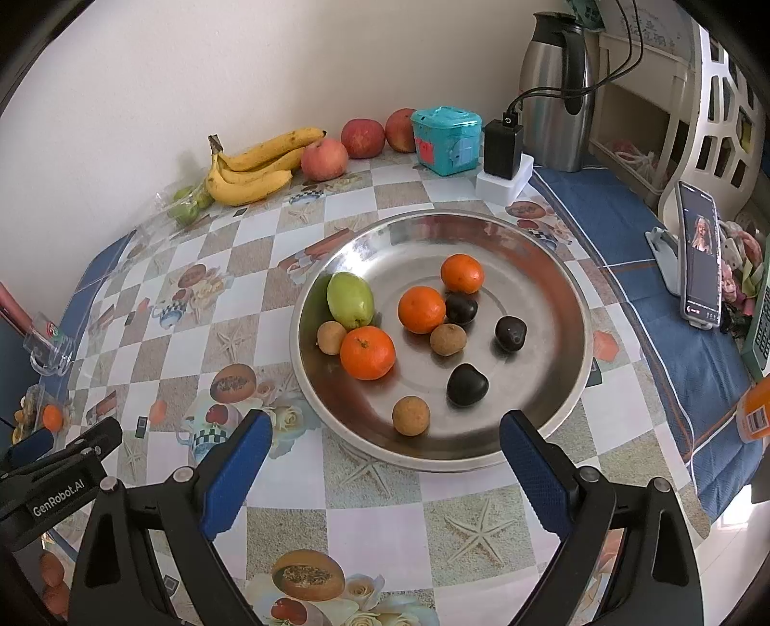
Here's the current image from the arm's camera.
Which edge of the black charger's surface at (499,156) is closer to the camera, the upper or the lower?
Upper.
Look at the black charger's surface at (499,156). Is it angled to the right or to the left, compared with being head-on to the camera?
Left.
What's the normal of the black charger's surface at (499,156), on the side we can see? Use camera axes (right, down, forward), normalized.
x=-0.54, y=0.74, z=-0.39
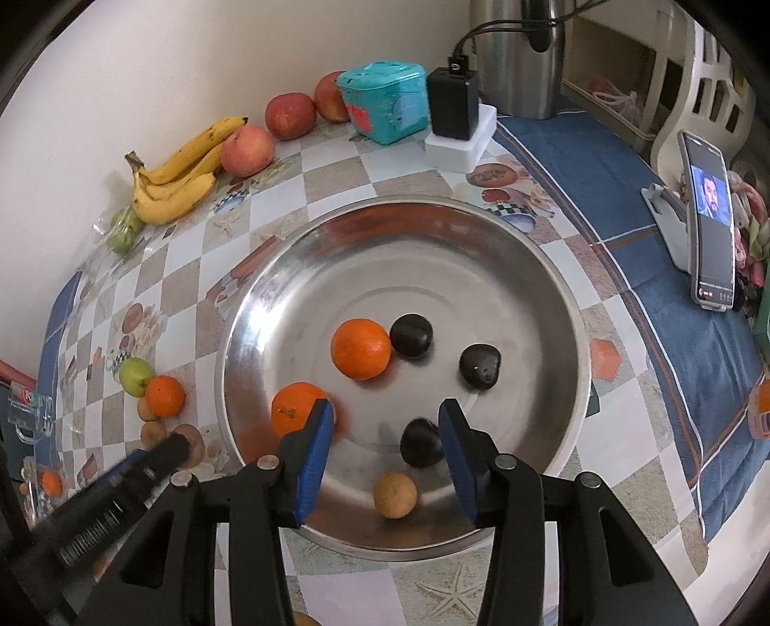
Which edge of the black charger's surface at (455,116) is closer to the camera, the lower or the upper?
Upper.
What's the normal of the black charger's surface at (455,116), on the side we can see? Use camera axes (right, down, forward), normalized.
x=-0.40, y=0.86, z=-0.31
